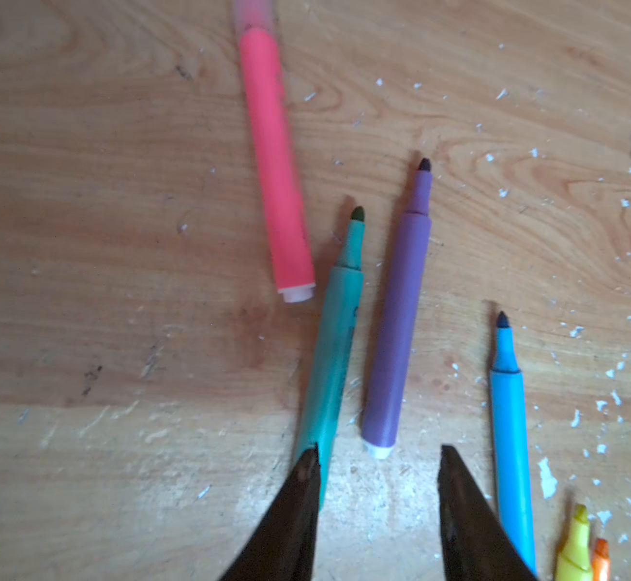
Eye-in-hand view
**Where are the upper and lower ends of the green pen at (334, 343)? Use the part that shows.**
(360, 206) and (304, 504)

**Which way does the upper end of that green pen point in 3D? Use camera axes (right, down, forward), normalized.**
[0.20, -0.98, -0.01]

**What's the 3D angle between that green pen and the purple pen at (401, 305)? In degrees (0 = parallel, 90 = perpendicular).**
1 degree

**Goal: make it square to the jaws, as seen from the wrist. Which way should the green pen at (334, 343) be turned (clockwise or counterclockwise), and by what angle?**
turn it 13 degrees counterclockwise

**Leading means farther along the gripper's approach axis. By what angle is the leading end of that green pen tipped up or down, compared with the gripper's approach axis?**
60 degrees up

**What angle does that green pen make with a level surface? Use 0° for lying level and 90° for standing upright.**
0 degrees

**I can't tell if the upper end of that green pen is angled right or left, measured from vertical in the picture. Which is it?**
right

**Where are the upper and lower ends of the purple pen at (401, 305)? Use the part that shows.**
(427, 158) and (374, 457)

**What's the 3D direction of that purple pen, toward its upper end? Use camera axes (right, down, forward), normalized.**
[0.19, -0.98, -0.02]

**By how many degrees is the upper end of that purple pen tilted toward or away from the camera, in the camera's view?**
1 degree toward the camera

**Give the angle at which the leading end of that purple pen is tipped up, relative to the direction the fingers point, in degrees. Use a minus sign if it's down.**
61

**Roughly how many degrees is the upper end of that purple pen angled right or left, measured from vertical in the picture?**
10 degrees right

